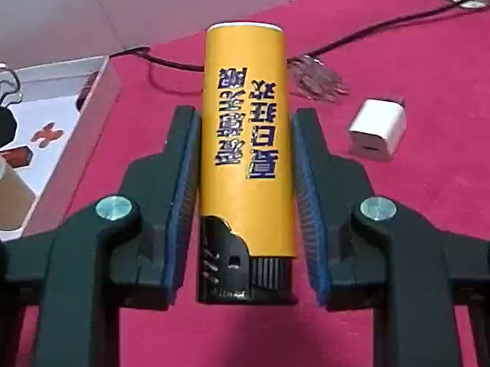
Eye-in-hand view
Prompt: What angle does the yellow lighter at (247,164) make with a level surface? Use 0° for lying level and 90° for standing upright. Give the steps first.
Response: Ends: upper (245,23); lower (249,304)
Axis, lower to upper (right, down, forward): x=-0.01, y=-0.96, z=0.26
Up: x=-0.36, y=-0.59, z=-0.73
Result: 22 deg.

